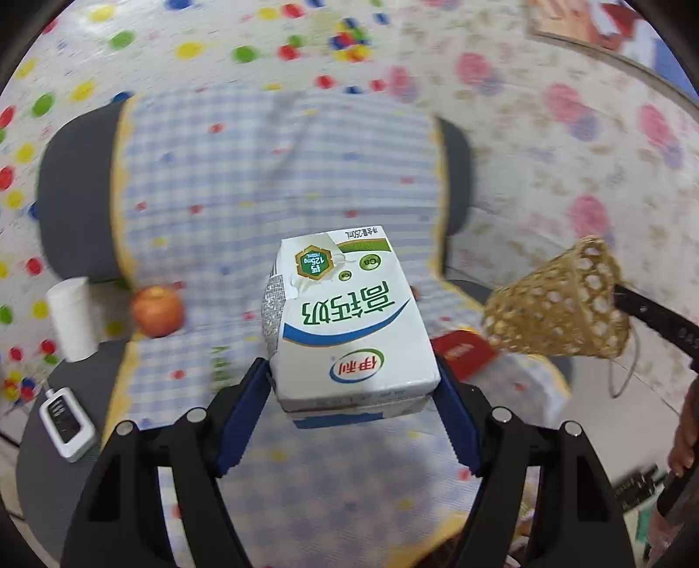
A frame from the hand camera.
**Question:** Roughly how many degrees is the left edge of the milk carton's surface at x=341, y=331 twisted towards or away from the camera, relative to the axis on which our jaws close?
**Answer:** away by 4°

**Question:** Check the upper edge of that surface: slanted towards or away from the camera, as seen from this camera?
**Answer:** away

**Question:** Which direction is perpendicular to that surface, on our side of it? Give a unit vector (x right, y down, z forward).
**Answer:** (-0.05, -0.68, -0.73)

